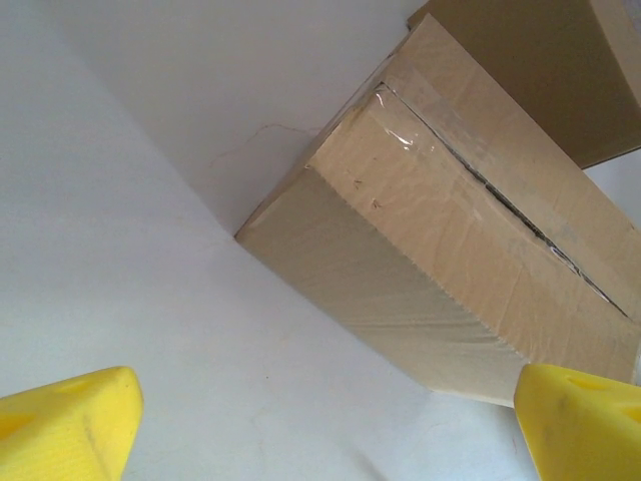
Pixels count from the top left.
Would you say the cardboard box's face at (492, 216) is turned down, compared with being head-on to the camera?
no
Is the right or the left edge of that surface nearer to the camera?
left
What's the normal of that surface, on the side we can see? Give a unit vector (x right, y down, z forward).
[0.39, -0.19, -0.90]
